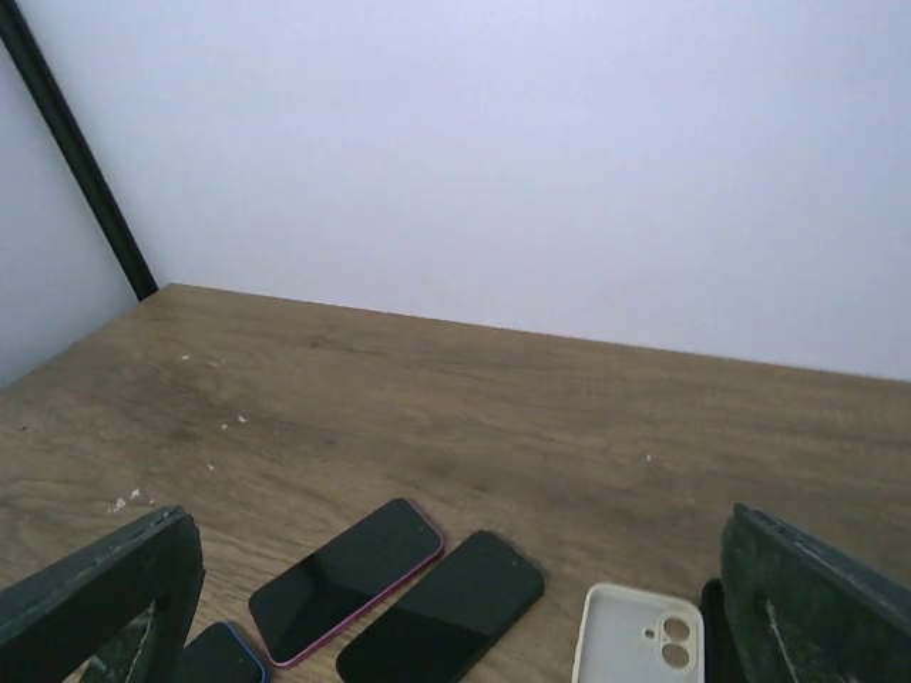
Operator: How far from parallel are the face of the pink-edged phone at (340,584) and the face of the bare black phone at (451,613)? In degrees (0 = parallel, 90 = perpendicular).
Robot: 1 deg
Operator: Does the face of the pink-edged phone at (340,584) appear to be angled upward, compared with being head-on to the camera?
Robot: yes
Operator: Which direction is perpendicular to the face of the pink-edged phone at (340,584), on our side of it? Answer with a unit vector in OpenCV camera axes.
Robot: [-0.15, -0.81, -0.56]
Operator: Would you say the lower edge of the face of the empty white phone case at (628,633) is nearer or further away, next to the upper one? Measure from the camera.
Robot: nearer
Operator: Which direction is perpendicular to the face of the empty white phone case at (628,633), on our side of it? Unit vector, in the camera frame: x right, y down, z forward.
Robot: [-0.12, -0.82, -0.56]
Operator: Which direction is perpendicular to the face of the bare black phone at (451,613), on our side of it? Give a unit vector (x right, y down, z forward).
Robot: [-0.15, -0.81, -0.57]
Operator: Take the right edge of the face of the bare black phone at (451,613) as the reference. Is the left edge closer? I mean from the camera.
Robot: no
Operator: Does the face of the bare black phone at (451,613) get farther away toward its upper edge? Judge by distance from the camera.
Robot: yes
